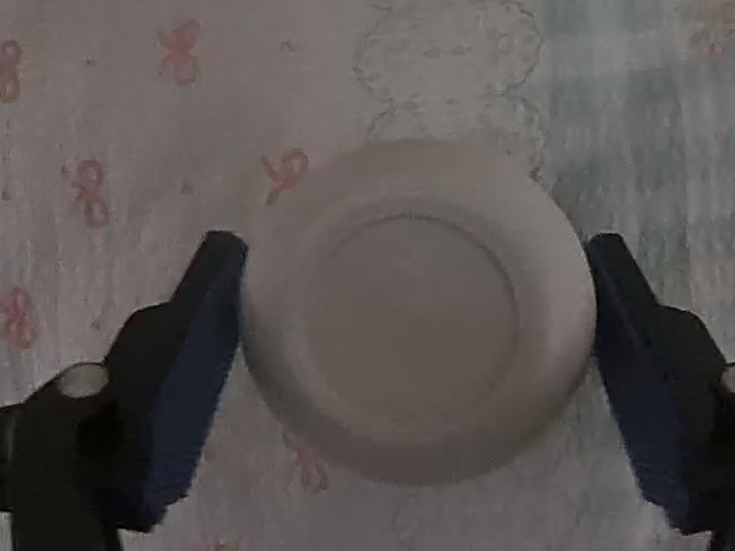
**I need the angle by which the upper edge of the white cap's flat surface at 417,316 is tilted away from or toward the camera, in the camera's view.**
Toward by 5°

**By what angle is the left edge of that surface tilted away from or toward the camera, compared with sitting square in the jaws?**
Away by 4°

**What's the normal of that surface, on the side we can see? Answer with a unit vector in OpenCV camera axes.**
[-0.12, 0.03, -0.99]

